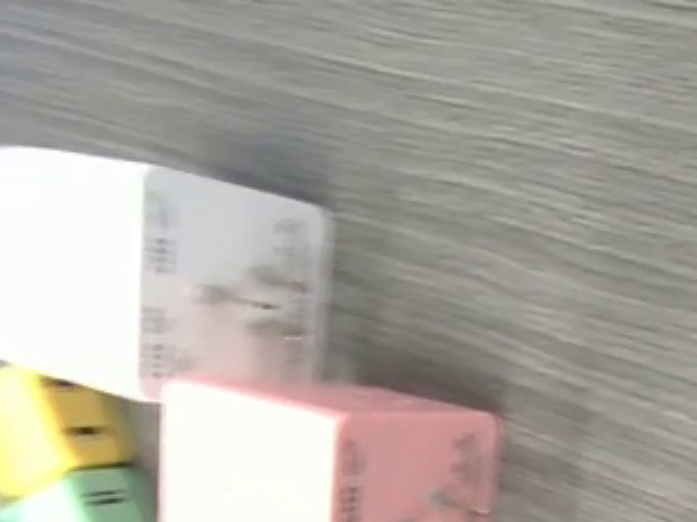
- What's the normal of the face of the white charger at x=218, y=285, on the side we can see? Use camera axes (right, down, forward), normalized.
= x=0.66, y=0.06, z=-0.74
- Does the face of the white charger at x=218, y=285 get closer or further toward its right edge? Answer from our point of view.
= further
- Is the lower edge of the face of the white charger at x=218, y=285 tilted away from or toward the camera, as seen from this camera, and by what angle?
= 5° away
